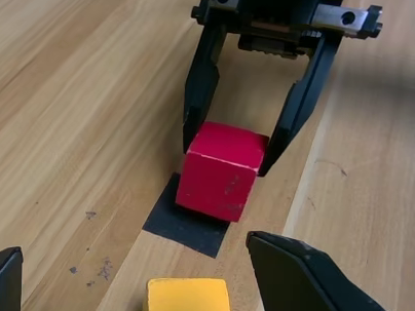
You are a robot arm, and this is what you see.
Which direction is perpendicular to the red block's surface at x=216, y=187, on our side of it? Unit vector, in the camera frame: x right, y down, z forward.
(-0.26, 0.52, -0.81)
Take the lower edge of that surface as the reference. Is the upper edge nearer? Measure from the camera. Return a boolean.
true
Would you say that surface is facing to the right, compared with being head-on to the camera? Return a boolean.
false
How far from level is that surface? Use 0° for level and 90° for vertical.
80°
